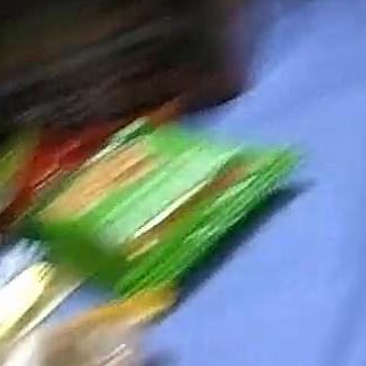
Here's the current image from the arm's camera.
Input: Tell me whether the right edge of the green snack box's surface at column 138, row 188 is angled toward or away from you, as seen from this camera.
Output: Toward.
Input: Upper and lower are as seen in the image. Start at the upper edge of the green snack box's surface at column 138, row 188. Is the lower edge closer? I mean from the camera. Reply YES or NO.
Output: YES
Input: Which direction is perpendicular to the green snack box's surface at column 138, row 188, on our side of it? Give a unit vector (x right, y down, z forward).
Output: [-0.29, -0.79, -0.54]
